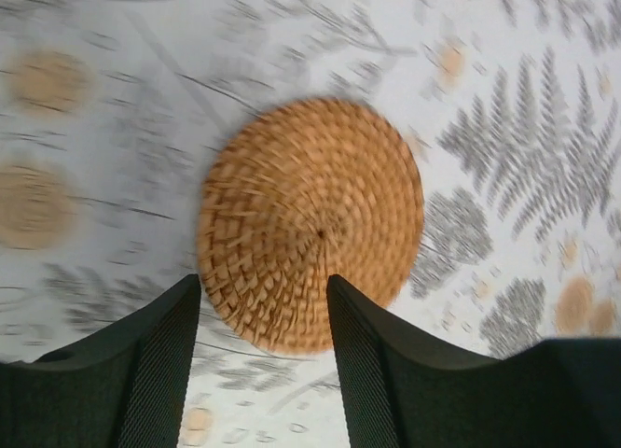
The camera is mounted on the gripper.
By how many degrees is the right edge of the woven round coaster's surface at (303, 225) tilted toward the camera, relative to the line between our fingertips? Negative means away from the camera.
-23

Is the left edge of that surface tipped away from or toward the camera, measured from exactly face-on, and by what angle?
Toward by 28 deg.

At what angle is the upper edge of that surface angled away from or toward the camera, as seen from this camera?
Toward by 10 deg.

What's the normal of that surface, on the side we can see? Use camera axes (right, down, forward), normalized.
x=0.48, y=0.15, z=-0.86

